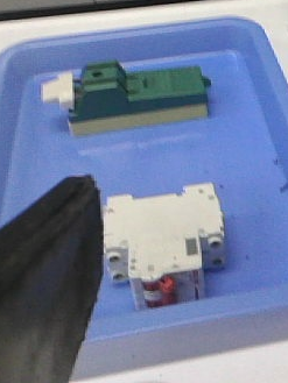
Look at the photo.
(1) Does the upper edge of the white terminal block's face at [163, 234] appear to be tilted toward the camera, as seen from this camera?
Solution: Nope.
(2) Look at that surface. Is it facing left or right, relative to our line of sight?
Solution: Left.
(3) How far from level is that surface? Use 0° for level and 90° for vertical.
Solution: 1 degree.
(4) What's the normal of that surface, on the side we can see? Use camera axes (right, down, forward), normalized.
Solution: x=-0.14, y=-0.67, z=-0.73
